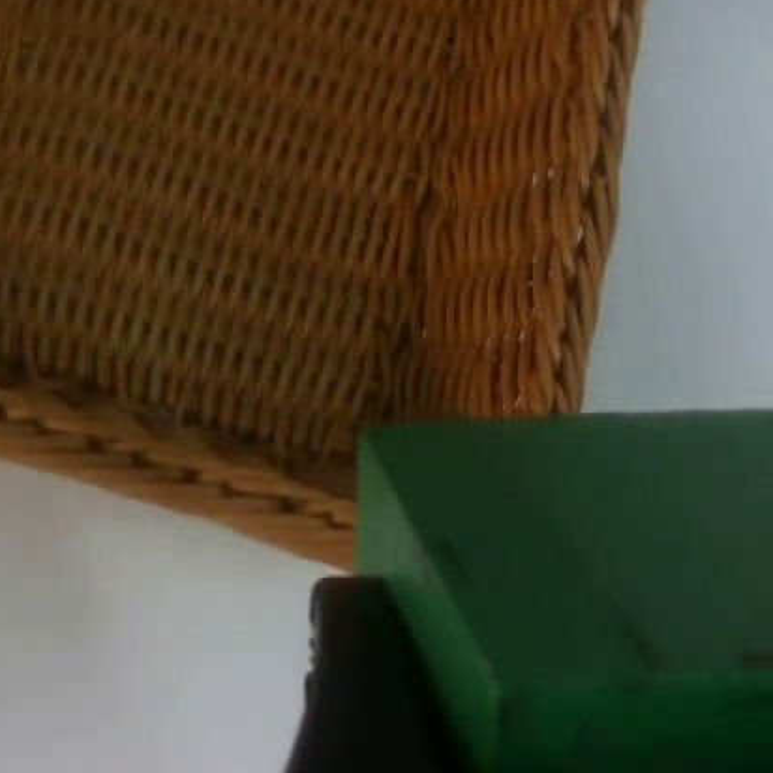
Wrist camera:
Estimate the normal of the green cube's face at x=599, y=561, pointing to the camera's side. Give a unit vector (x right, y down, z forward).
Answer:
[-0.10, -0.90, -0.42]
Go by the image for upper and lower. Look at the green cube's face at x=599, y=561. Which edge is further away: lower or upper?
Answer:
upper
